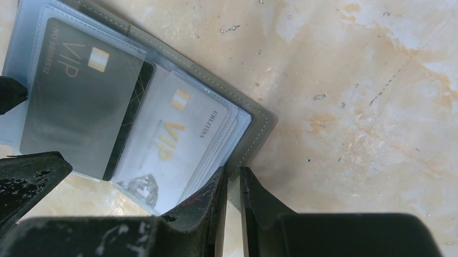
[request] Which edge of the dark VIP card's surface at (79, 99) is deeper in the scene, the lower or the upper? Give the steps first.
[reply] Normal (right, down, forward): x=0.11, y=0.37, z=-0.92
Result: lower
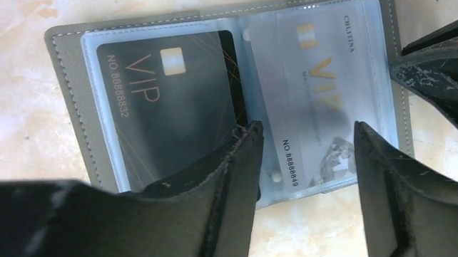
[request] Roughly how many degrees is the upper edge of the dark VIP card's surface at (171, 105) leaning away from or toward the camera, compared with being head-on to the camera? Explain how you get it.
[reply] Normal (right, down, forward): x=0.26, y=0.17, z=-0.95
Result: toward by 6°
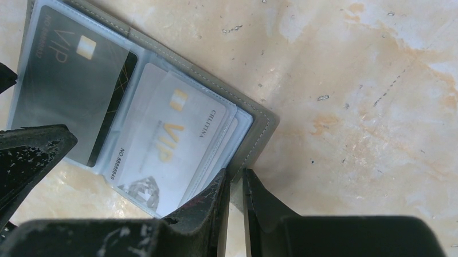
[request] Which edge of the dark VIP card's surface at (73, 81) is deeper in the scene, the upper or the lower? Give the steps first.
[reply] Normal (right, down, forward): x=-0.03, y=0.34, z=-0.94
Result: lower
